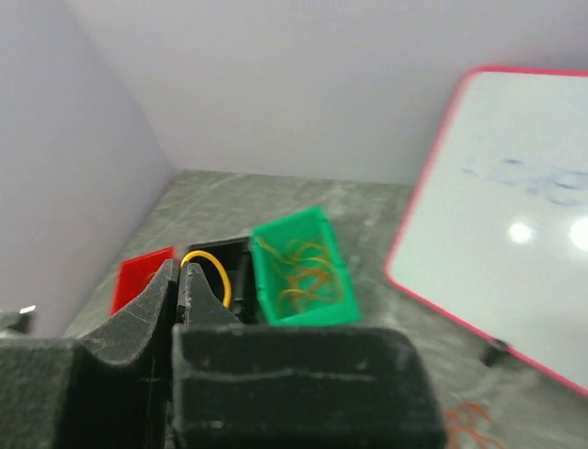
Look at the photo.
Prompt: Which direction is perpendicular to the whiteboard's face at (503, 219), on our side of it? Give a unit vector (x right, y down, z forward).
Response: x=-0.71, y=-0.08, z=-0.70

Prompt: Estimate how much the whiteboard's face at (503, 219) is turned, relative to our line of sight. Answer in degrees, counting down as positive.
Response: -5

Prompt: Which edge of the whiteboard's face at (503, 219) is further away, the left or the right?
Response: Left

